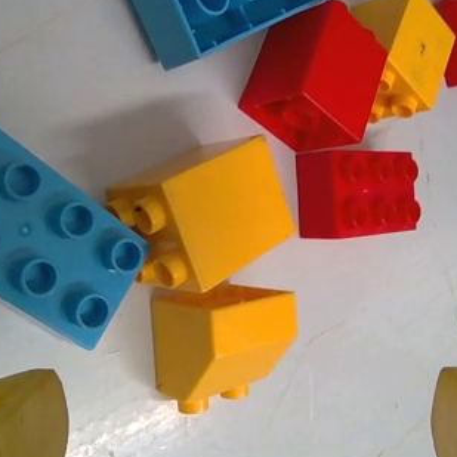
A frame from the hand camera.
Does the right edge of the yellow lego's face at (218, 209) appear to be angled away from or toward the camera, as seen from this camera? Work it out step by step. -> Normal (right, down, forward): x=0.61, y=0.01, z=-0.79
Result: Away from the camera.
